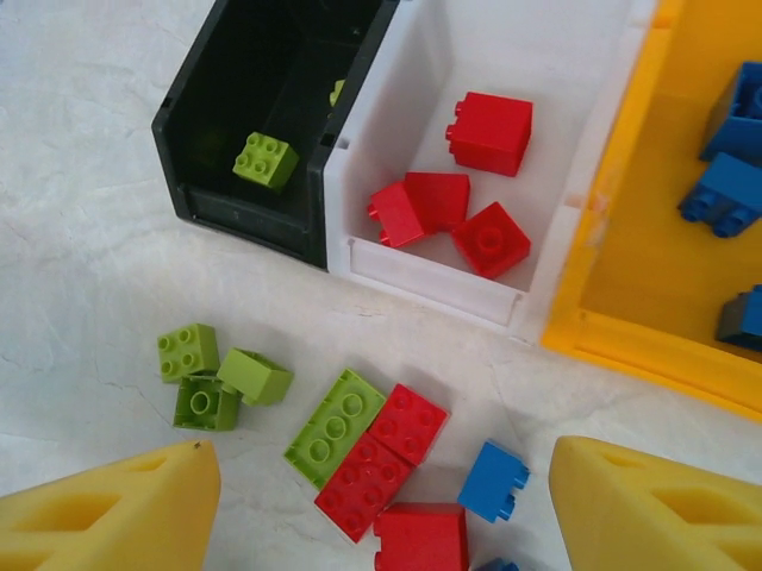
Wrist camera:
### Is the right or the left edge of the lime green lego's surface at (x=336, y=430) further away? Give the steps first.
Normal (right, down, forward): (-0.26, -0.25, -0.93)
Result: the left edge

